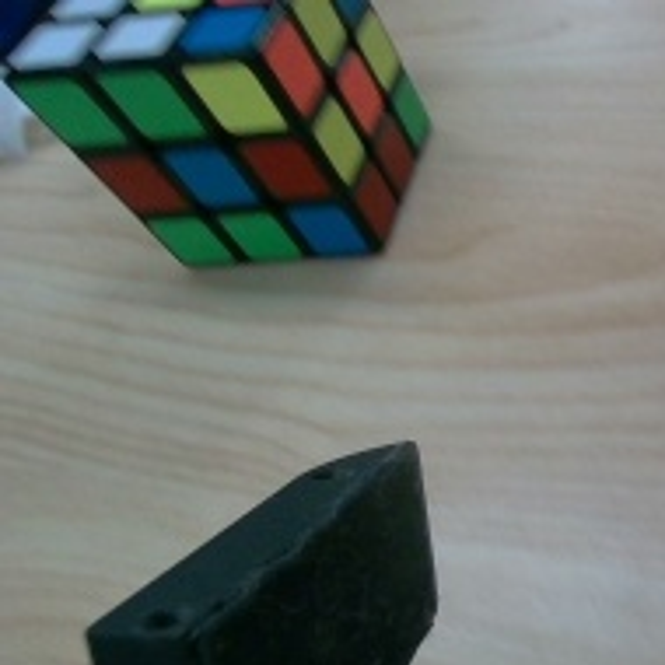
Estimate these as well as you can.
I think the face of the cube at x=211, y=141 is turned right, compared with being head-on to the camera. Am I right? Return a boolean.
false
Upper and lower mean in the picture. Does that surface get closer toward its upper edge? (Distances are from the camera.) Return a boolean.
true
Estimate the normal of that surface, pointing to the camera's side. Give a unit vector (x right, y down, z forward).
(-0.28, 0.77, -0.57)
